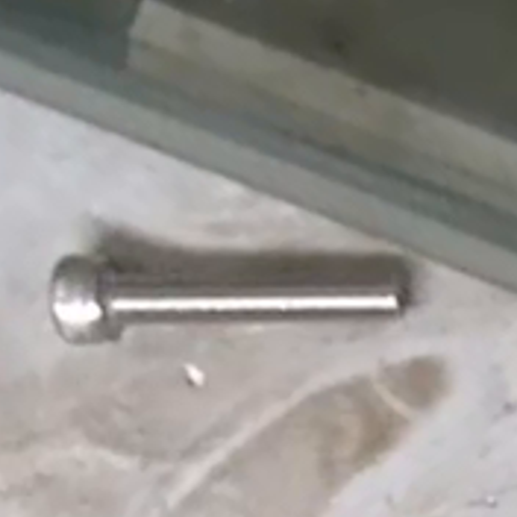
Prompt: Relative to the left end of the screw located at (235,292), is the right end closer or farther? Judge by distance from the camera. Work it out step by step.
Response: Ends: right (413,287); left (49,297)
Axis, left to right (right, down, forward): x=0.96, y=-0.05, z=-0.26
Result: closer

